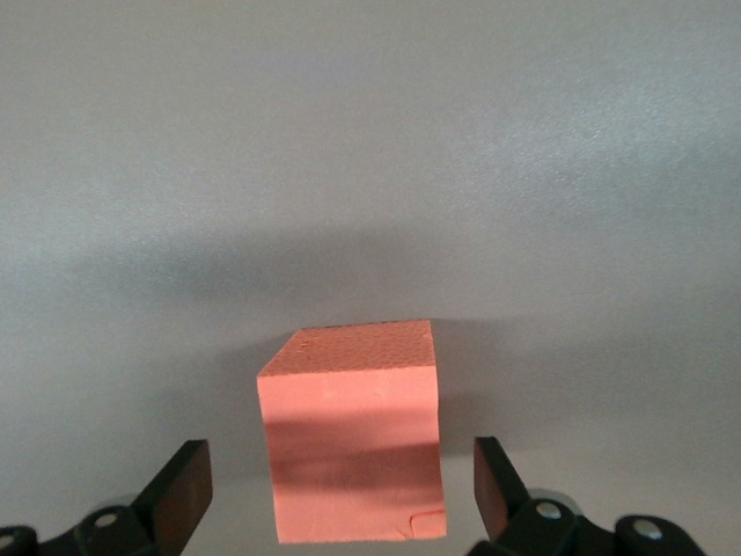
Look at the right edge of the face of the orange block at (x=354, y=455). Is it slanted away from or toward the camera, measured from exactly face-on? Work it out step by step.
Normal (right, down, forward): (-0.09, 0.14, -0.99)
Result: Toward.

